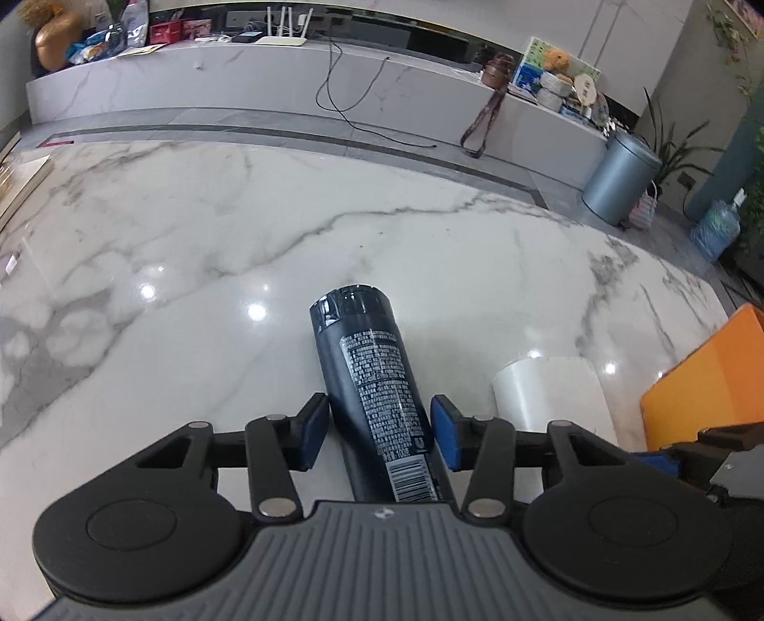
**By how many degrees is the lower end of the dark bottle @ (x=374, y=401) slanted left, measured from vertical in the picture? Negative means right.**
-15

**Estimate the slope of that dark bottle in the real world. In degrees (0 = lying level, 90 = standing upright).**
6°.

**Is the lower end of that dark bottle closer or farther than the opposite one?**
Closer.

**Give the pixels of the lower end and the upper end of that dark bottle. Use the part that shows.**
(x=407, y=515) and (x=344, y=286)

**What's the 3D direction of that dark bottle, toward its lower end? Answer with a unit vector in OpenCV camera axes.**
(0.26, 0.84, -0.47)

